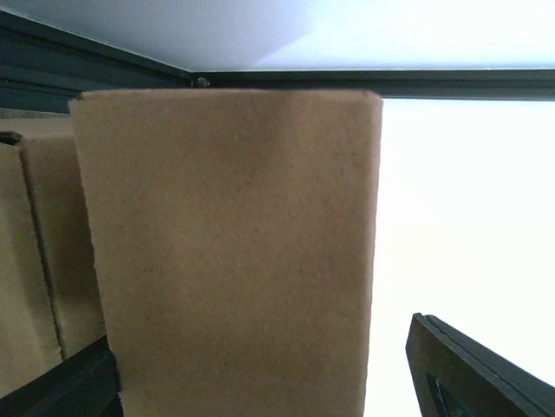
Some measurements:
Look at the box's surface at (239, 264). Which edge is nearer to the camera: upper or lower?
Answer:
the upper edge
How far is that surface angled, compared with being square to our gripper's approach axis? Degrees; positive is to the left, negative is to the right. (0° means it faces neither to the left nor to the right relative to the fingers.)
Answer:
4
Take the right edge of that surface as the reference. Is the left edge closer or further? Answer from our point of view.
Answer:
further
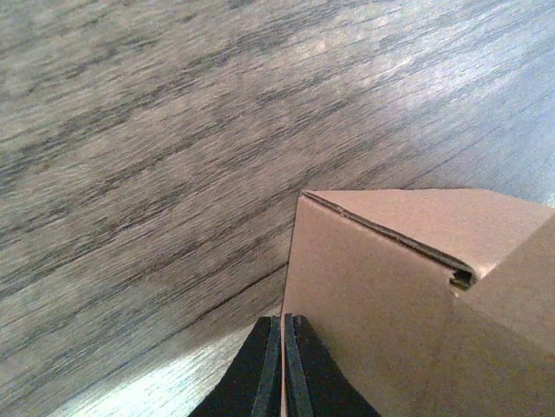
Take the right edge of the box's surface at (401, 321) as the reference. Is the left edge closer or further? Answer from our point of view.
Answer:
further
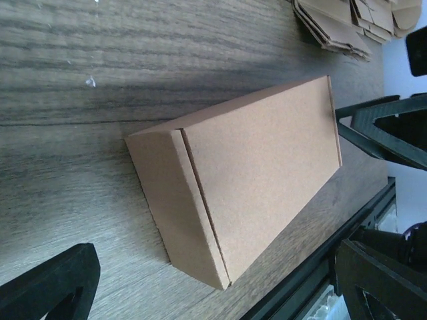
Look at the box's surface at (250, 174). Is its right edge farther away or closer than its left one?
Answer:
farther away
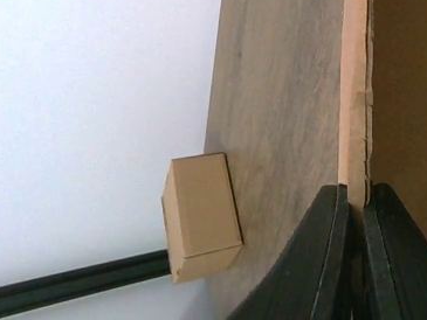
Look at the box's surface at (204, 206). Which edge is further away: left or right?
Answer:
the right edge
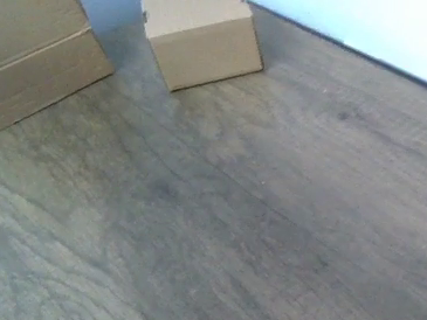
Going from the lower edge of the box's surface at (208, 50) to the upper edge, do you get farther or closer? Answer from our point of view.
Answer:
closer
